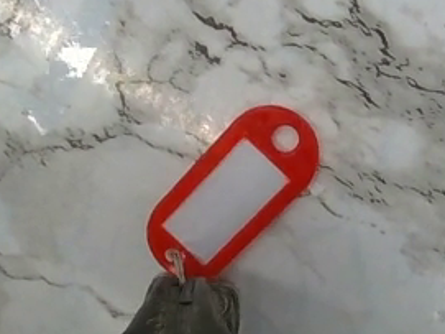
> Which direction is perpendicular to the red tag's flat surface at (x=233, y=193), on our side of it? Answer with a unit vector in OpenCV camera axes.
(-0.23, 0.25, -0.94)
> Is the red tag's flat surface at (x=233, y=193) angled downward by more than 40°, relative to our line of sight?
no
